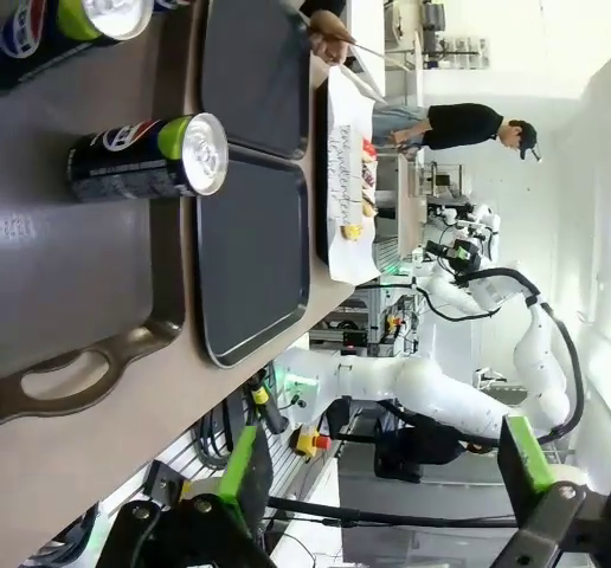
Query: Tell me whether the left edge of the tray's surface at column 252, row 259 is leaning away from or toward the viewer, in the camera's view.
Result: Toward the viewer
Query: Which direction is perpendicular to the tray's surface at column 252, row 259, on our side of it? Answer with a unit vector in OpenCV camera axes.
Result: [0.94, 0.03, -0.35]
